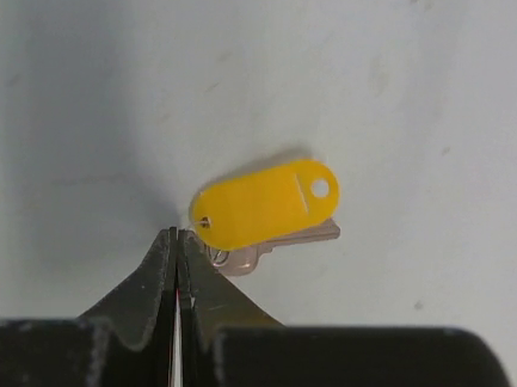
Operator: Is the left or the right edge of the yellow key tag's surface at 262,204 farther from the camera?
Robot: right
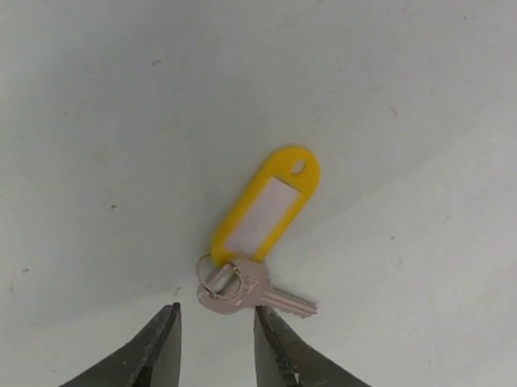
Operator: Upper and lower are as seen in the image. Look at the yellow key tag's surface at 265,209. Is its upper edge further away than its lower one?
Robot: nope
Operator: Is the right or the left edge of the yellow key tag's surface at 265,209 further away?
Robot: right
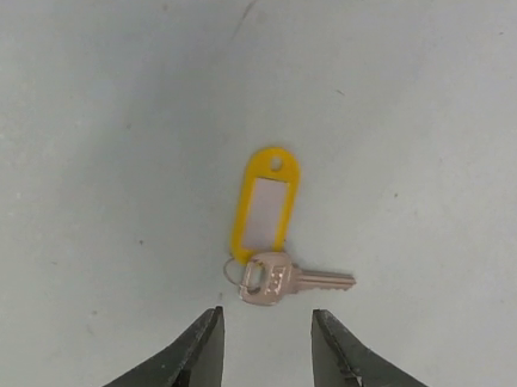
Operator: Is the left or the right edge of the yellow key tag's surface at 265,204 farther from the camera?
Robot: right
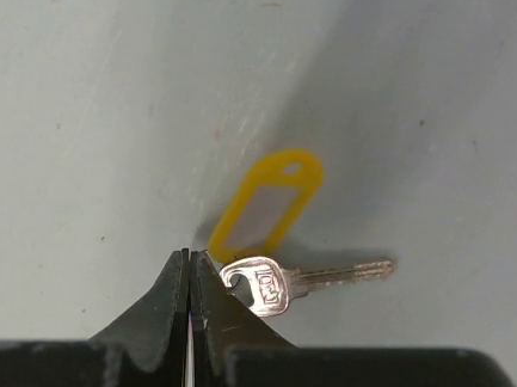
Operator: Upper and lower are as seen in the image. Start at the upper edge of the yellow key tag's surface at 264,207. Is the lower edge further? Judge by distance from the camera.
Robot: yep
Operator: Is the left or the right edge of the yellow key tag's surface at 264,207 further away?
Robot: left
